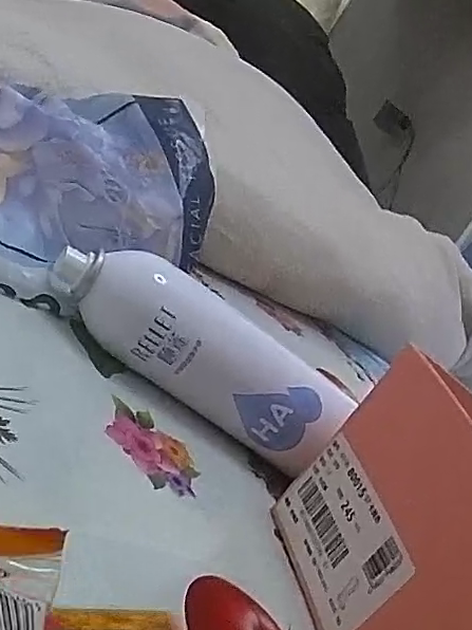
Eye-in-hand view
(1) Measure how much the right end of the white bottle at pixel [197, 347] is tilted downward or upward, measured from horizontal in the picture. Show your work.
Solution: Ends: right [328, 449]; left [58, 254]
Result: 36° down.
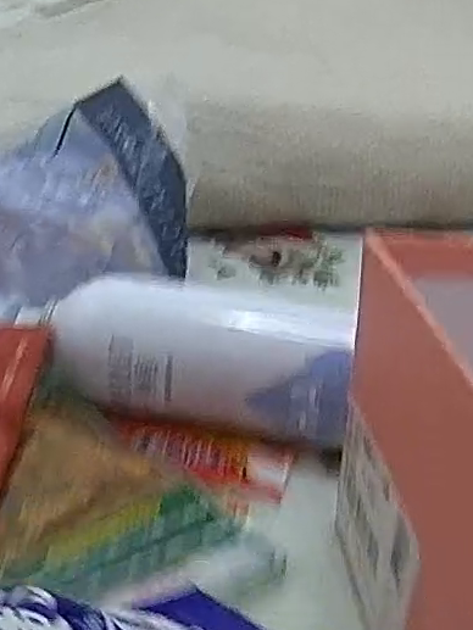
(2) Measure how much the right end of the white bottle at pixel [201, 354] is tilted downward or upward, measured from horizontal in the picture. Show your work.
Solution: Ends: right [351, 387]; left [48, 327]
Result: 11° down.
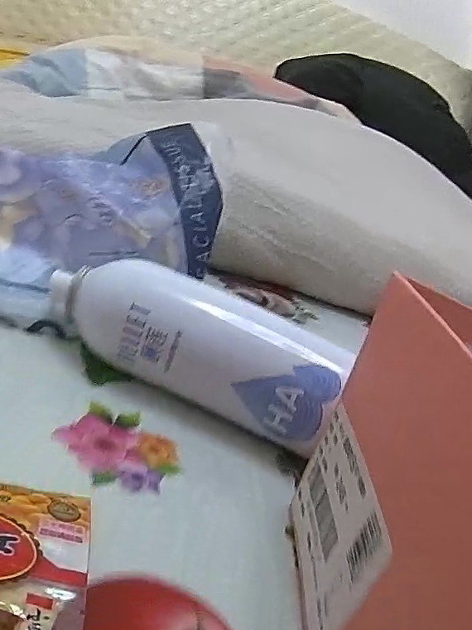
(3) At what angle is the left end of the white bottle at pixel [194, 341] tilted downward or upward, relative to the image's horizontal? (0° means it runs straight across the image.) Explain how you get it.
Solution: Ends: left [50, 281]; right [333, 412]
Result: 25° up.
